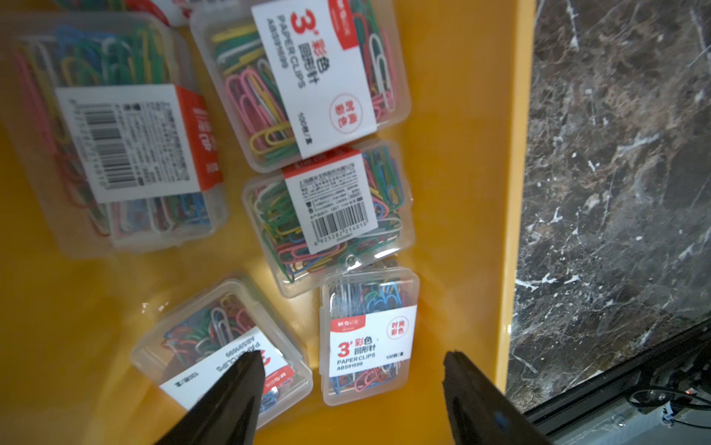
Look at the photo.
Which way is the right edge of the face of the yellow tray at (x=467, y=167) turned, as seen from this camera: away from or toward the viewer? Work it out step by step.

Normal (right, down, forward): (-0.89, 0.26, -0.38)
Result: Toward

